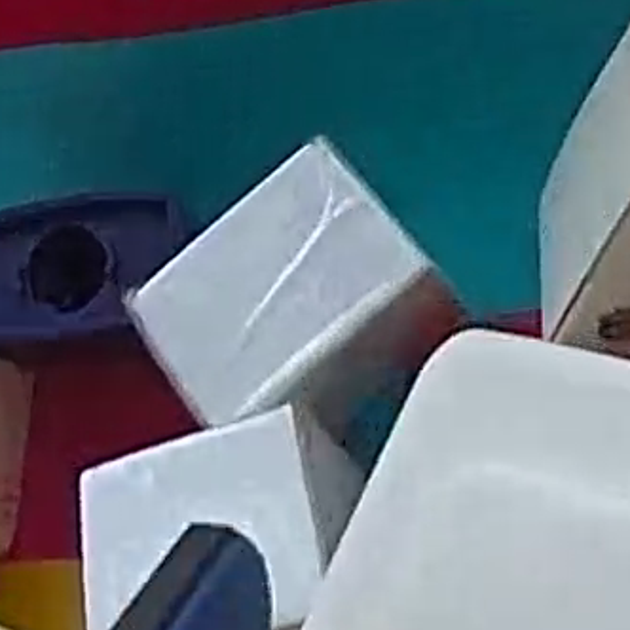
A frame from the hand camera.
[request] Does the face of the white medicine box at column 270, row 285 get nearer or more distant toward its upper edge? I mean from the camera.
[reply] More distant.
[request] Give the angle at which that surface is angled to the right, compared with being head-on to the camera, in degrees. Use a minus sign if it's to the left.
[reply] -24
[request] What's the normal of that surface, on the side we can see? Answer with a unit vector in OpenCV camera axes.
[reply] x=-0.34, y=-0.37, z=-0.87
